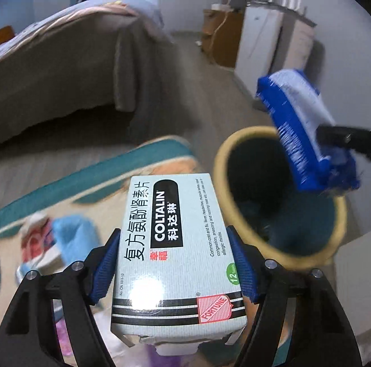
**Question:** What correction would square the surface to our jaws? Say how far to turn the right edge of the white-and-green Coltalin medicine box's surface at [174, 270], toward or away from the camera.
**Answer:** turn it 2° away from the camera

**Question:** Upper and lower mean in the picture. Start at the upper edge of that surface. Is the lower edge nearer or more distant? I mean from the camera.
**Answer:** nearer

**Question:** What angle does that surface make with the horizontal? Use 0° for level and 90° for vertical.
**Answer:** 18°

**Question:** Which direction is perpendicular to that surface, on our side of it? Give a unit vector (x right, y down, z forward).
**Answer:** x=0.02, y=-0.76, z=-0.65

